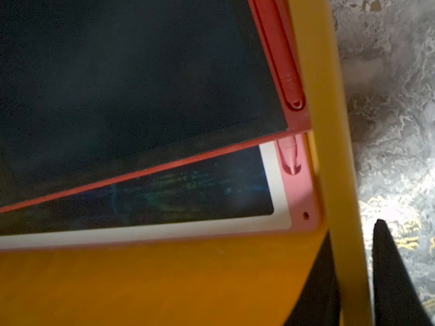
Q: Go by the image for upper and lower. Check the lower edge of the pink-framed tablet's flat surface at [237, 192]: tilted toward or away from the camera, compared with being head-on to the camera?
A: Away.
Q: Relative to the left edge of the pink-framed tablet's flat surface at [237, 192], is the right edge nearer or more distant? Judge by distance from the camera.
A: Nearer.
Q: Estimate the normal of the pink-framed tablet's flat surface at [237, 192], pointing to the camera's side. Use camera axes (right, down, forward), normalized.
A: x=-0.60, y=0.42, z=-0.68
